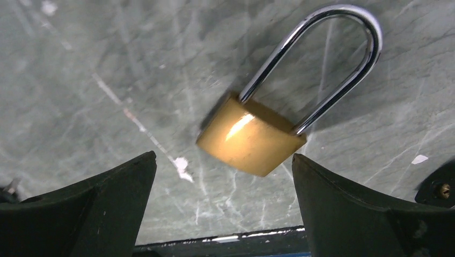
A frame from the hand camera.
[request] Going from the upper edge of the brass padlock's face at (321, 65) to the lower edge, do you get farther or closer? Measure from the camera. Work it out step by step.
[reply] Normal (right, down, forward): x=-0.10, y=0.66, z=-0.74
Result: farther
